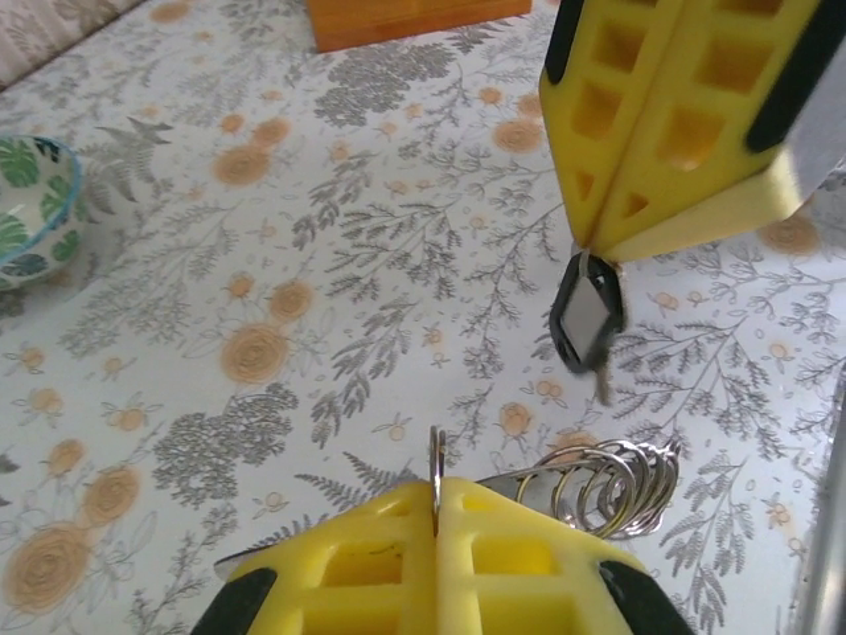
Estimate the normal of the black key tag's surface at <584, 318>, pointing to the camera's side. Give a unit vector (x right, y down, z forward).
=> [-0.90, 0.37, -0.23]
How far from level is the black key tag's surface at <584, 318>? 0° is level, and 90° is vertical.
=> 87 deg
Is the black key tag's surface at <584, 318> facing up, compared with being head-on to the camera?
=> No
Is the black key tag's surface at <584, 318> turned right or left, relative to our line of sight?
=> Left
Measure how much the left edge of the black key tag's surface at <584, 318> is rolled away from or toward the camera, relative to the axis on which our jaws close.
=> 64 deg away from the camera
